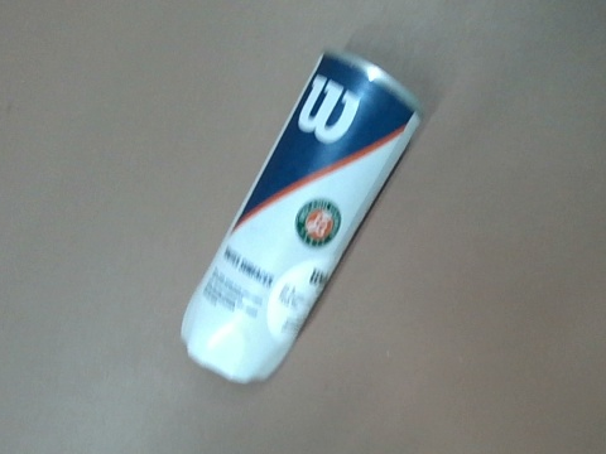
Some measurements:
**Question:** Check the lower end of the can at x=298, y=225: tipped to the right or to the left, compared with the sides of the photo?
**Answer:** to the left

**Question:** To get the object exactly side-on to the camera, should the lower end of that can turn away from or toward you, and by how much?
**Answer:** turn it 6° toward me

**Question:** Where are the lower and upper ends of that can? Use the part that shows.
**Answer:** x=220, y=374 and x=381, y=69

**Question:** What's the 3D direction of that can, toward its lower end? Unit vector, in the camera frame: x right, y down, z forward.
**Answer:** (-0.47, 0.88, 0.09)

